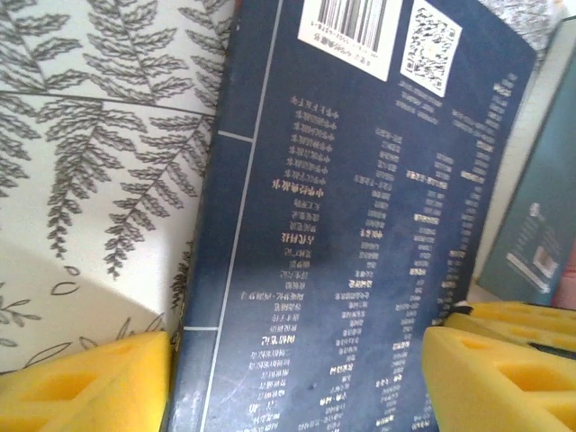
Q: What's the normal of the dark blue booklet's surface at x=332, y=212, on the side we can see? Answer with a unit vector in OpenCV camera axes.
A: (0.52, 0.14, -0.84)
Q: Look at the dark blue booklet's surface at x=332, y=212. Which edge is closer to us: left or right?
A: left
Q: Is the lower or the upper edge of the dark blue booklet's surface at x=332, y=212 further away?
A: lower
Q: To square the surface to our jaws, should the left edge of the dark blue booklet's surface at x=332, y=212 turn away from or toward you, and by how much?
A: turn it away from me by 32°
